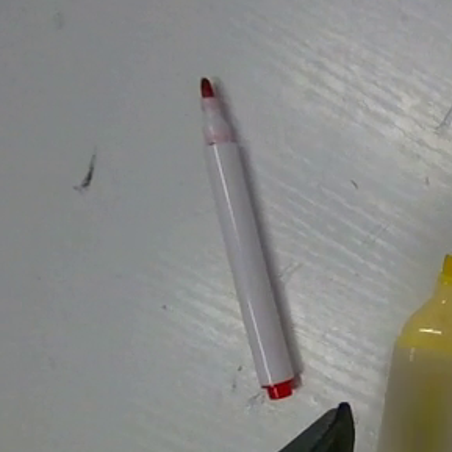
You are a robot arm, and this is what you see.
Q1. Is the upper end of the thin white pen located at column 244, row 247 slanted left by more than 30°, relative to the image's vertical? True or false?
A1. False

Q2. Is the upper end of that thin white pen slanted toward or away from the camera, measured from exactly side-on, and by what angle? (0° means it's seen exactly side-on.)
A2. Away by 2°

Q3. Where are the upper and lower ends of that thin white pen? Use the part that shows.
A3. column 205, row 78 and column 280, row 398

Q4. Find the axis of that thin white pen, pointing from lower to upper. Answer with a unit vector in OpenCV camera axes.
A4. (-0.20, -0.98, 0.07)

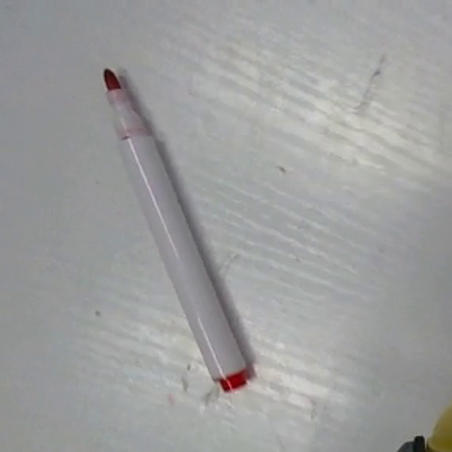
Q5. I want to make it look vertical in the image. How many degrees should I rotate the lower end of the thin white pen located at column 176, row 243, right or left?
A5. Turn it left by 22°

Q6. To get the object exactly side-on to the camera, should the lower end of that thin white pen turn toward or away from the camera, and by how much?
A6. Turn it away from the camera by 4°

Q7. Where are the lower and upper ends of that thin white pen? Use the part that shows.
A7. column 236, row 389 and column 106, row 70

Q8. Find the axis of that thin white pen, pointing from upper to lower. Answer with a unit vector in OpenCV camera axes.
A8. (0.31, 0.95, -0.07)

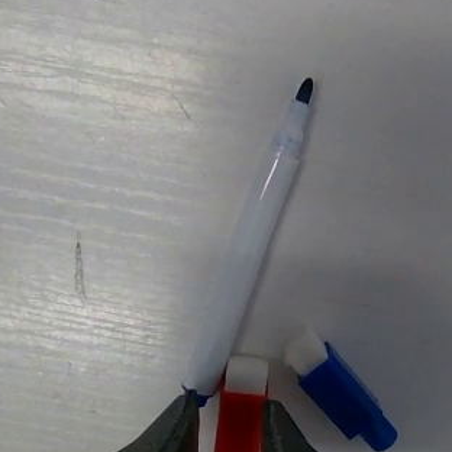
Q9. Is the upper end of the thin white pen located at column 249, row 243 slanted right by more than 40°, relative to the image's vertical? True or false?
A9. False

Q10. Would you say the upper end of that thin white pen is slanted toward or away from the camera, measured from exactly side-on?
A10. Toward

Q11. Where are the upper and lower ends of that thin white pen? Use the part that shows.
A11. column 310, row 78 and column 194, row 395

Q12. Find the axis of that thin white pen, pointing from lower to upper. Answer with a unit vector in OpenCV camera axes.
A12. (0.33, -0.92, -0.20)

